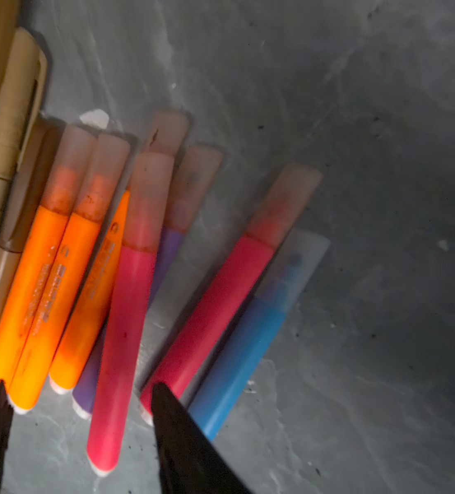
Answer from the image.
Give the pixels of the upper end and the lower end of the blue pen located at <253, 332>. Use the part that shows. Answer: <311, 232> and <197, 428>
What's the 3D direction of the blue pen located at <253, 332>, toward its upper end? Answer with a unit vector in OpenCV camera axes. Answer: x=0.46, y=-0.88, z=0.08
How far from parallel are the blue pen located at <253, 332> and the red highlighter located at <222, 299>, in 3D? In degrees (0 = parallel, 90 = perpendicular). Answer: 4 degrees
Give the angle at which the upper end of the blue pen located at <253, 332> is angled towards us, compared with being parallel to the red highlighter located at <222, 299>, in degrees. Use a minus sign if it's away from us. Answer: 2
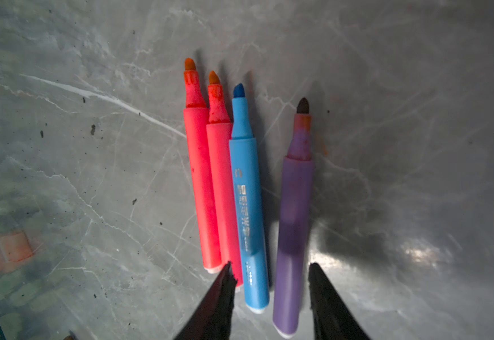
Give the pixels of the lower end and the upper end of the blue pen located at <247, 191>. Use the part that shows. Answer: <259, 313> and <238, 84>
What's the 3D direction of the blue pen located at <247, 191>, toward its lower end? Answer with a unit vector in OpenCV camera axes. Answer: x=0.09, y=0.98, z=0.16
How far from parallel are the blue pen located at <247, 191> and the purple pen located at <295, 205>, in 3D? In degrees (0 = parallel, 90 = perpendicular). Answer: 8 degrees
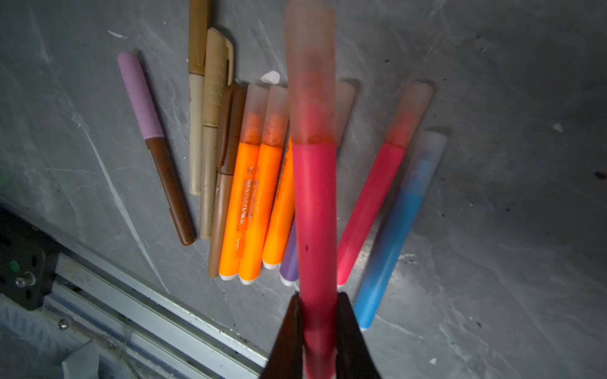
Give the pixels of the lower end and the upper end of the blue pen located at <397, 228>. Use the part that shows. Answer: <356, 327> and <437, 132>
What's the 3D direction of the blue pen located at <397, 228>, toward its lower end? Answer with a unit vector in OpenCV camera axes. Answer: x=-0.32, y=0.92, z=0.21
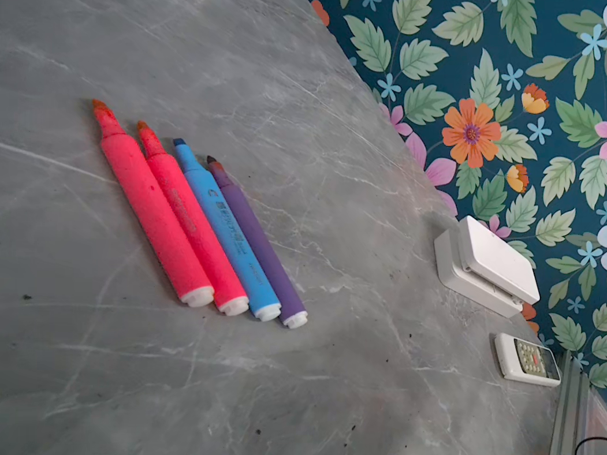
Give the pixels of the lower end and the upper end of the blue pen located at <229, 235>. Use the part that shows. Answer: <275, 317> and <177, 138>
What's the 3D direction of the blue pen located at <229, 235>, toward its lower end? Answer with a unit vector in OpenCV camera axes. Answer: x=0.40, y=0.82, z=-0.40
